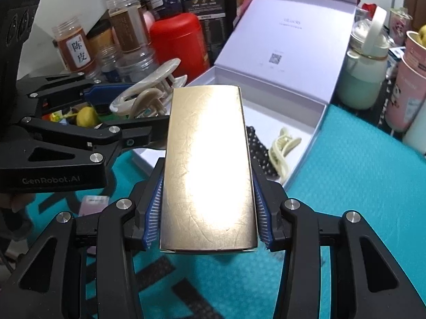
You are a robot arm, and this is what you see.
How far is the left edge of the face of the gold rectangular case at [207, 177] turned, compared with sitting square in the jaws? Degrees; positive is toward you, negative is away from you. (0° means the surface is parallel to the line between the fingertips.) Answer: -5
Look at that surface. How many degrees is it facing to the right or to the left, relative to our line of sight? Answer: to the left by 5 degrees
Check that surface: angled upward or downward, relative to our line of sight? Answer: upward
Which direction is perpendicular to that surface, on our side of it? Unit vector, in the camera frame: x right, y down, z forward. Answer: x=-0.06, y=-0.42, z=-0.90
